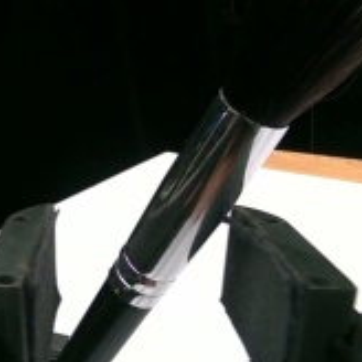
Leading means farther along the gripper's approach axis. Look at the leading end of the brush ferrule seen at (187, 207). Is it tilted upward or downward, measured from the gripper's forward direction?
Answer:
Downward.
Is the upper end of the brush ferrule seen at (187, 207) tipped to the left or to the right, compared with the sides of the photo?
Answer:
To the right.
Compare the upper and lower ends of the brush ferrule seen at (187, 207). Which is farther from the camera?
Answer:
The lower end.
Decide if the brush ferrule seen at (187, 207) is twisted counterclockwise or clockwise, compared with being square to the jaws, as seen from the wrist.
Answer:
Clockwise.
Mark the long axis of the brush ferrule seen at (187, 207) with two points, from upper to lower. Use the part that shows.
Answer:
(253, 109) and (124, 300)
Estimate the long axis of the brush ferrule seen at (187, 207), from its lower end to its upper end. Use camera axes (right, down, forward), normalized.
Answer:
[0.47, -0.74, -0.48]
